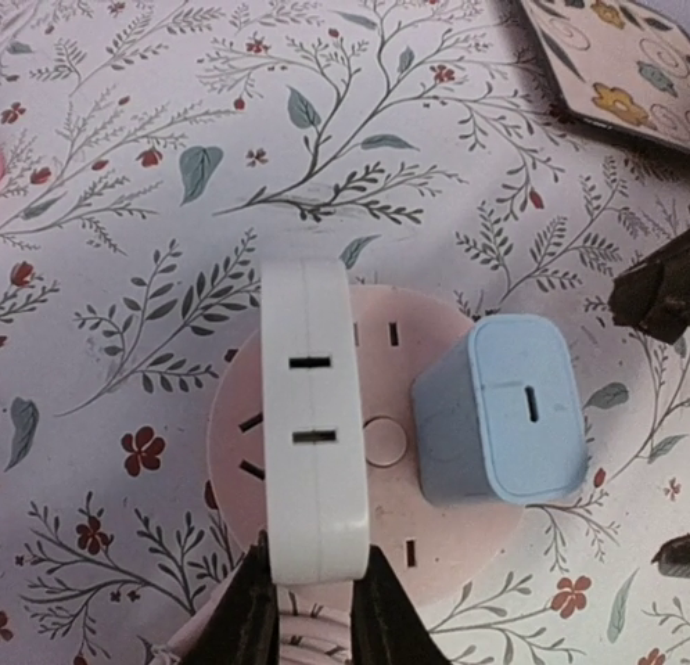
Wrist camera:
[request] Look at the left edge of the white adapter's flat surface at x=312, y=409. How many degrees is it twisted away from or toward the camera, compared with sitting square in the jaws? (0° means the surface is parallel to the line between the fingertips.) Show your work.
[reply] Normal (right, down, forward): (0.10, -0.37, -0.92)
Line between the fingertips: (1.00, 0.00, 0.06)
Result: toward the camera by 3°
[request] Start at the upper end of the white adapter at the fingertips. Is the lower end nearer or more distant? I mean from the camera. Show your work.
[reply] Ends: lower x=321, y=583; upper x=309, y=261
Axis, upper to lower (right, down, forward): (0.06, 0.93, -0.35)
Result: nearer
